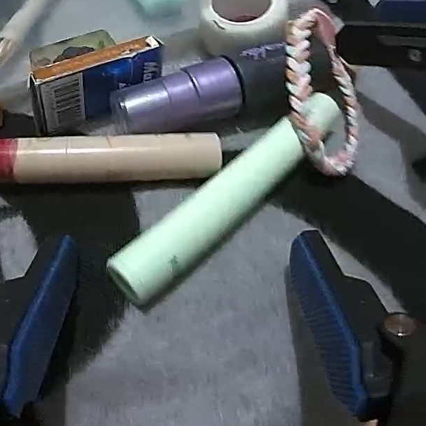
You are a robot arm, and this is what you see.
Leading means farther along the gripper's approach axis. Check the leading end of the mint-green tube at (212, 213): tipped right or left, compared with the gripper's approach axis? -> Right.
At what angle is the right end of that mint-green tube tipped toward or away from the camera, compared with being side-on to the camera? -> 29 degrees away.
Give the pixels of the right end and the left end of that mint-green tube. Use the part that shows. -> (299, 132) and (122, 291)
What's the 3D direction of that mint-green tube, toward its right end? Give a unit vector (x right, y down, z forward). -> (0.66, -0.60, 0.46)
